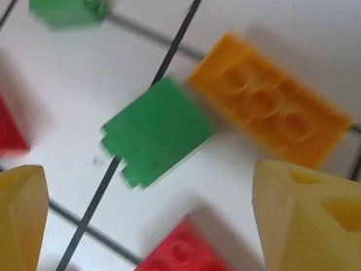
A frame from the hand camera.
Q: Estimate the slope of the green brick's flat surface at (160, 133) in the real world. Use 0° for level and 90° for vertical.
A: 2 degrees
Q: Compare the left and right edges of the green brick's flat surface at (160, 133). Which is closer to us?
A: right
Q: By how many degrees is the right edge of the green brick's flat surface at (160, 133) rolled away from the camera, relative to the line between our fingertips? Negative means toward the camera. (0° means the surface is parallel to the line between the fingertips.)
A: -10
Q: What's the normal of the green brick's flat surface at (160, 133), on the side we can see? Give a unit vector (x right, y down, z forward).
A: [-0.10, -0.07, -0.99]
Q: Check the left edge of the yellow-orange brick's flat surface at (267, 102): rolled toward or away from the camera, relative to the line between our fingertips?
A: away
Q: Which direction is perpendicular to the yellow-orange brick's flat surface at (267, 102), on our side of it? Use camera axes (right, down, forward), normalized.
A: [-0.12, -0.04, -0.99]
